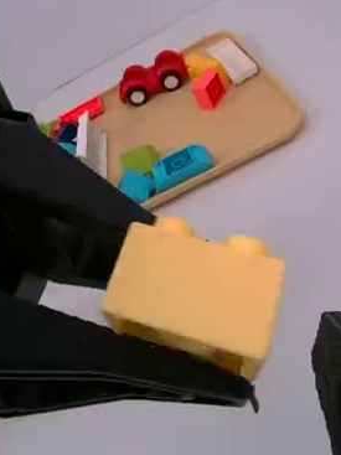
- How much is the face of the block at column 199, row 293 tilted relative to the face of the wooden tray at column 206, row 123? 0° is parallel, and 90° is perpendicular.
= 26 deg.
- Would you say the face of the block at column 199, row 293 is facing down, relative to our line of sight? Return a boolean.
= False
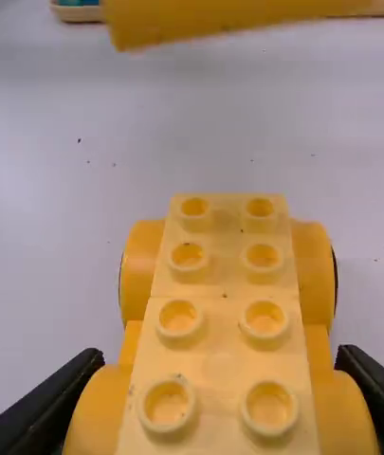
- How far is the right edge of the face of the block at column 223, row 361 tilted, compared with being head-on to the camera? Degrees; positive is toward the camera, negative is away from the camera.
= 1
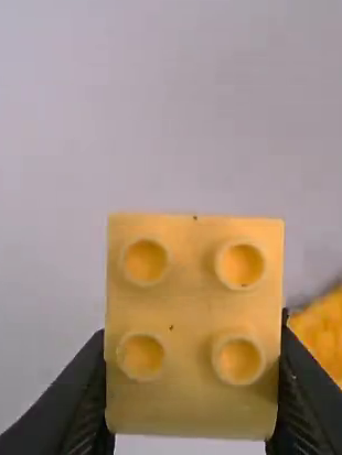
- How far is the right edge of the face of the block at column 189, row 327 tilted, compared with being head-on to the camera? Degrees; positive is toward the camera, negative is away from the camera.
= 2
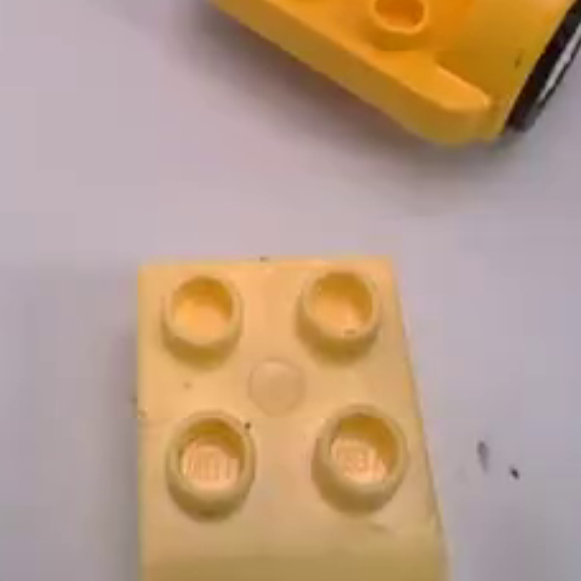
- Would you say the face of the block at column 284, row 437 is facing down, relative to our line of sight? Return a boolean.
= False
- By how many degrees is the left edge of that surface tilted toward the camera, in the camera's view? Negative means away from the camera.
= 6
